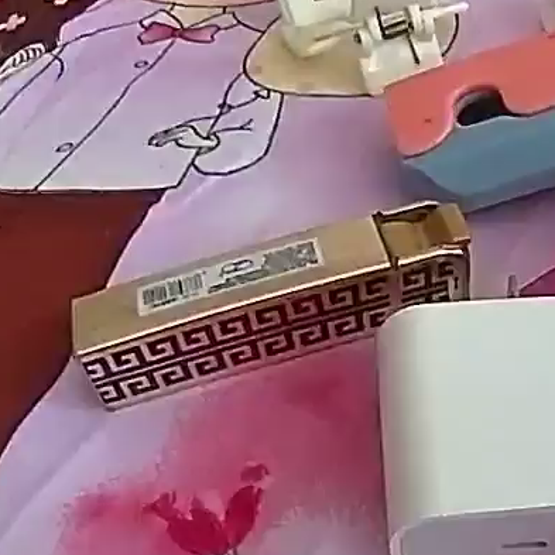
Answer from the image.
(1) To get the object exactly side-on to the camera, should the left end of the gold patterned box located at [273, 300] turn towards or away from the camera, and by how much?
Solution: Turn it towards the camera by 1°.
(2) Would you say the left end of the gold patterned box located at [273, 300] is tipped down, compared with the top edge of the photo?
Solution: Yes.
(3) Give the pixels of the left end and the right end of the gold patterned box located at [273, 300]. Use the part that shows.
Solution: [79, 367] and [470, 241]
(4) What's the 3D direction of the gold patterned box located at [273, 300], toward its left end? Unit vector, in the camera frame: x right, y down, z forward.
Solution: [-0.96, 0.29, 0.00]
